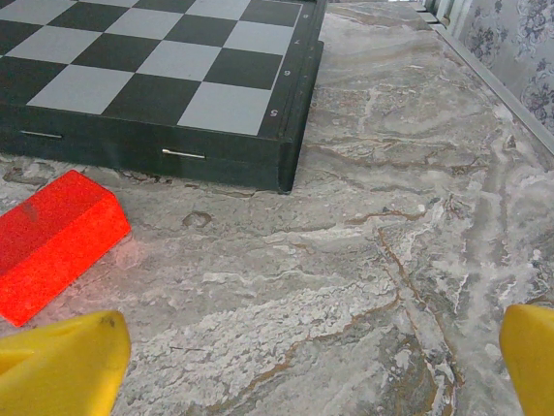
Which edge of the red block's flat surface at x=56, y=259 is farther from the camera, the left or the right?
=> Right.
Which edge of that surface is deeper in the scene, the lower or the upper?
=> Lower.
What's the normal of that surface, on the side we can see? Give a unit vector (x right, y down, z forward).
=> [0.83, 0.40, -0.40]
